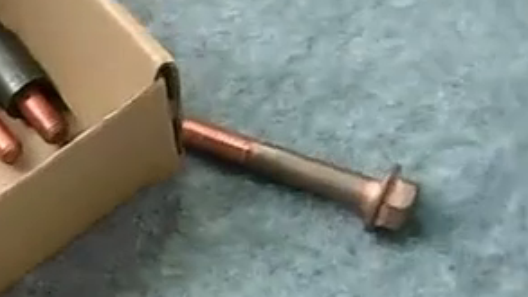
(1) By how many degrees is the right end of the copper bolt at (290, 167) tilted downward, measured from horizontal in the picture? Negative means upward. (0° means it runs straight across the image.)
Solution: 19
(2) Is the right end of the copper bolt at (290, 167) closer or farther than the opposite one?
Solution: Closer.
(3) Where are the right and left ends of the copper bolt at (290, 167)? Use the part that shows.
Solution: (411, 210) and (180, 129)
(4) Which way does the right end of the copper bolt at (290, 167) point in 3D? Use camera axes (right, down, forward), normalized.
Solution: [0.90, 0.35, -0.26]
